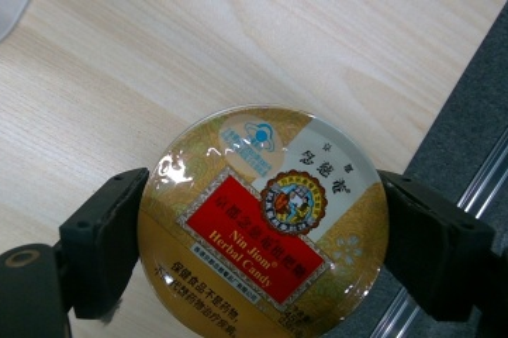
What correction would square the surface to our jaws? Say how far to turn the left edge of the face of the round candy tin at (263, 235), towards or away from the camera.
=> turn it away from the camera by 2 degrees
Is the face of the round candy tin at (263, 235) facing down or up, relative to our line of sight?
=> down
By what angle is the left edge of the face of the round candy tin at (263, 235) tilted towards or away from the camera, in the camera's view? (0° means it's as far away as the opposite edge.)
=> towards by 8 degrees
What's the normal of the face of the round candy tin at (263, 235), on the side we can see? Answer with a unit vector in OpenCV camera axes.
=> (0.11, 0.12, -0.99)
